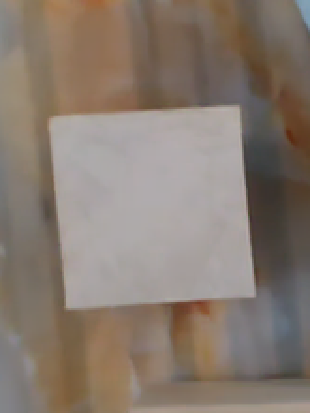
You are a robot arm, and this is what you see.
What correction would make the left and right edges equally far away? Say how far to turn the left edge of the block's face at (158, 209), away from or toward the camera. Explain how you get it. Normal (right, down, forward): x=-0.11, y=-0.05, z=-0.99
Result: turn it toward the camera by 6 degrees
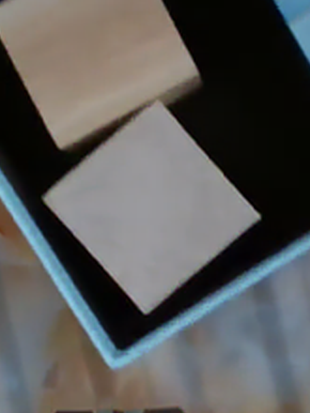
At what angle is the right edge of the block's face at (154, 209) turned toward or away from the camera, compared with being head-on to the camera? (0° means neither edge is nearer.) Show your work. Normal (right, down, forward): x=-0.09, y=0.03, z=-1.00
Result: toward the camera by 5 degrees
